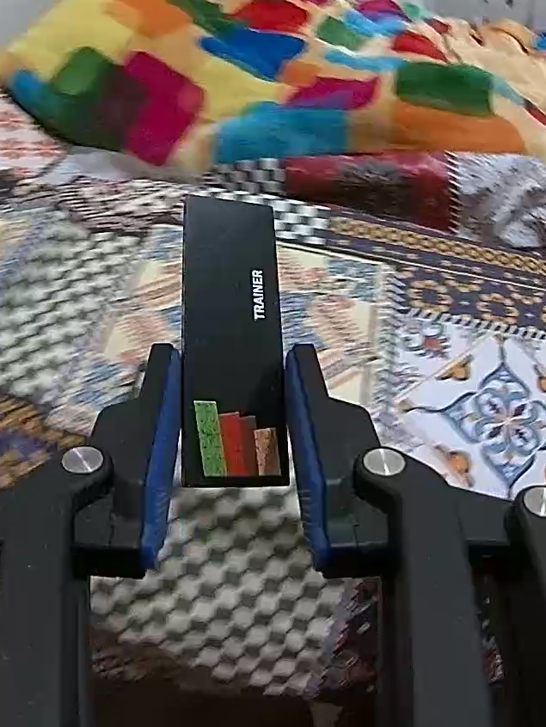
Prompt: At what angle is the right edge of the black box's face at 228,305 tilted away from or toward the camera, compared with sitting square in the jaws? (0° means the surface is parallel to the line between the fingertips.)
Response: 2° away from the camera

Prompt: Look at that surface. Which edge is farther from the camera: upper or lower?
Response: the upper edge

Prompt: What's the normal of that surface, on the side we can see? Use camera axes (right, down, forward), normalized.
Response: x=0.11, y=-0.35, z=-0.93

